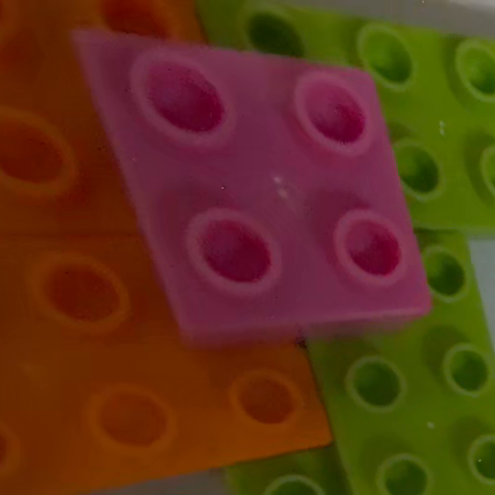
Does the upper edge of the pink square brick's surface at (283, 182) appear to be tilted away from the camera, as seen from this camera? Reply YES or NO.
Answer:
YES
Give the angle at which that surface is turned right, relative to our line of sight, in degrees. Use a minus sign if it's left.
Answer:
9
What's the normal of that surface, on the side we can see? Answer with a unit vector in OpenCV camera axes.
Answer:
[0.11, -0.20, -0.97]
